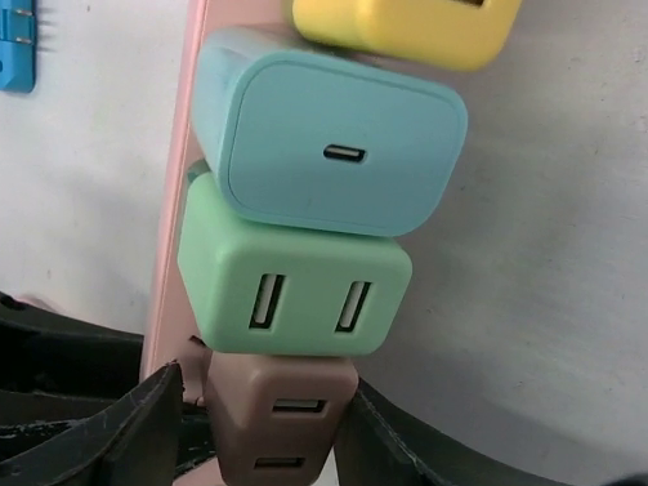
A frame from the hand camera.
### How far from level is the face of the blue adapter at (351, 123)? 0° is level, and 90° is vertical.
54 degrees

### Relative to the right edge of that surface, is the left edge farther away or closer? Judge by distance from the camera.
closer

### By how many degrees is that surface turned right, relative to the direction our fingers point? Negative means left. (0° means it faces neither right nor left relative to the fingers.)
9

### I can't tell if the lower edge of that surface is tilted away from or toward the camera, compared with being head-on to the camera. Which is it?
away

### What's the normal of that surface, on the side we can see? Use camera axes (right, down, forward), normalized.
x=0.26, y=0.40, z=-0.88

